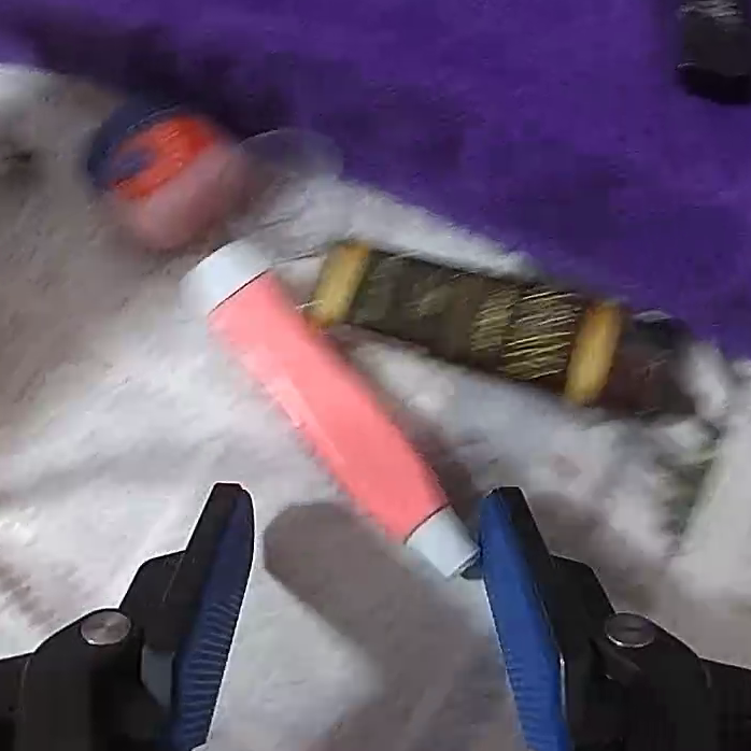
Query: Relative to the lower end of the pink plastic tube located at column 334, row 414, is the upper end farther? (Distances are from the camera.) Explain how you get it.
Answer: Ends: upper column 206, row 257; lower column 466, row 567
Axis, lower to upper (right, down, forward): [-0.63, -0.71, 0.30]
Result: yes
